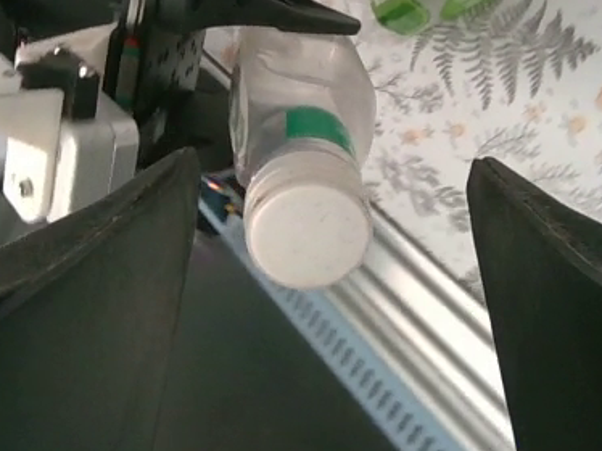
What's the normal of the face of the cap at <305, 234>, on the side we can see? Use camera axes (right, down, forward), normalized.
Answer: x=0.01, y=0.49, z=-0.87
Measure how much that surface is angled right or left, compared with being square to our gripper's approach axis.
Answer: Right by 5°.
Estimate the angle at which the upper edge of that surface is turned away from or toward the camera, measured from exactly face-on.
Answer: Toward by 30°.
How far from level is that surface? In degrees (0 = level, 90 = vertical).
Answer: 50°.
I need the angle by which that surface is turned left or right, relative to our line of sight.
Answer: Right by 1°.
